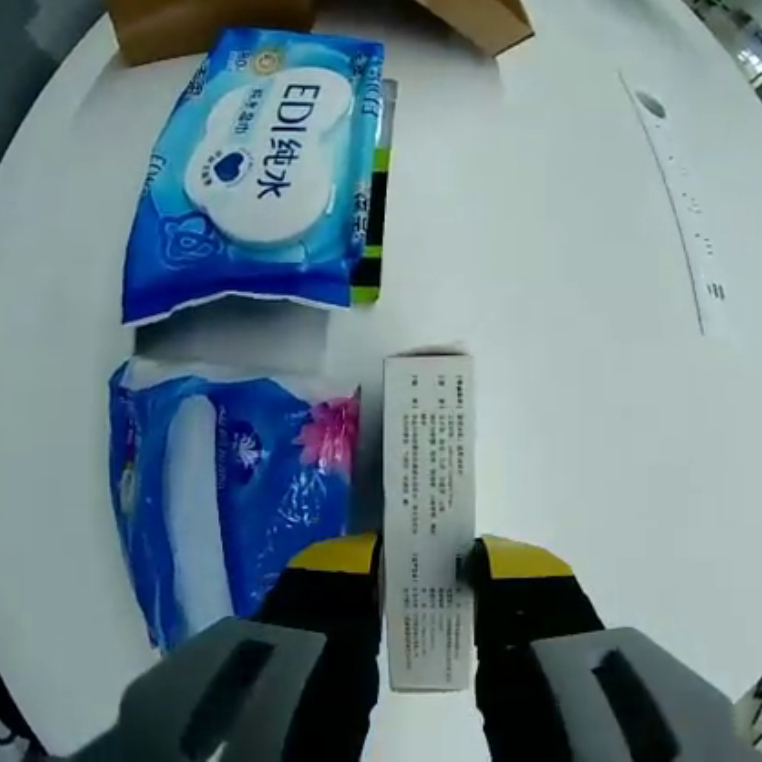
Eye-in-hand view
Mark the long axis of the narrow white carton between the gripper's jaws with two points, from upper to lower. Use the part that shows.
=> <431, 354> and <428, 691>
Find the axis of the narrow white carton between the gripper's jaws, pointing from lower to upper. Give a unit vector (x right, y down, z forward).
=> x=0.04, y=-0.97, z=0.23
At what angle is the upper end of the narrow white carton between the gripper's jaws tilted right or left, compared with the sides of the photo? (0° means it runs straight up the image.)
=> 0°
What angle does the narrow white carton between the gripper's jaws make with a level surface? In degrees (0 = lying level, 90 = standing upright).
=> 6°
